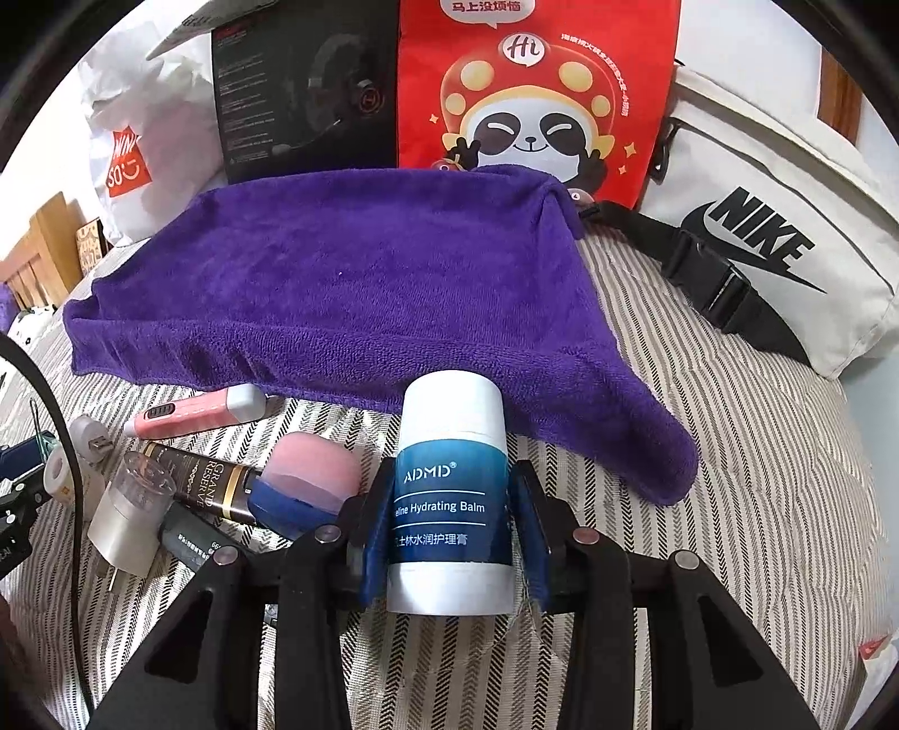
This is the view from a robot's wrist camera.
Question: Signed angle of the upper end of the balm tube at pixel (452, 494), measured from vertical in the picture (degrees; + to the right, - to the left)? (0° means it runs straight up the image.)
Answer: -2

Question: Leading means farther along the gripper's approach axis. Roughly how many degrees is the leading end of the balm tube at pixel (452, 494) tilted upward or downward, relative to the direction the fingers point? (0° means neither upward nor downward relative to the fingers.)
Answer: 42° up

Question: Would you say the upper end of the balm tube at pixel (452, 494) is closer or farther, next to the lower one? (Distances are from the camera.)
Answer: farther

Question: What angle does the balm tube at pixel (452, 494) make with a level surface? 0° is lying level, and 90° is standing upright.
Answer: 5°

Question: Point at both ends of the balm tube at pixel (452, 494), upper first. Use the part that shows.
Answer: (449, 371) and (455, 616)

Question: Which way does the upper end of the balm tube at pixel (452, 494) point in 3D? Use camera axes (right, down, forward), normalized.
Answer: [-0.02, -0.81, 0.58]

